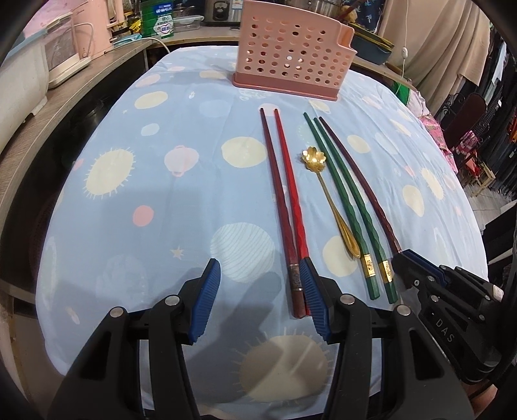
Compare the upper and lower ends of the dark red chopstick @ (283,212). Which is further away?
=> The upper end
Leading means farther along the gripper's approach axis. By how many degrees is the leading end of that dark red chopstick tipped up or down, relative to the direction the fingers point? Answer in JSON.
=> {"direction": "up", "degrees": 45}
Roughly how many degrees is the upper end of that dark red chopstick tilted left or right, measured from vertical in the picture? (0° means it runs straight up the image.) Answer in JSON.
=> {"direction": "left", "degrees": 11}
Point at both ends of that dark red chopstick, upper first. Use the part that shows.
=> (261,108) and (300,318)
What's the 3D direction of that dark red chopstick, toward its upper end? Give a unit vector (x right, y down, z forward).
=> x=-0.11, y=-0.87, z=0.49
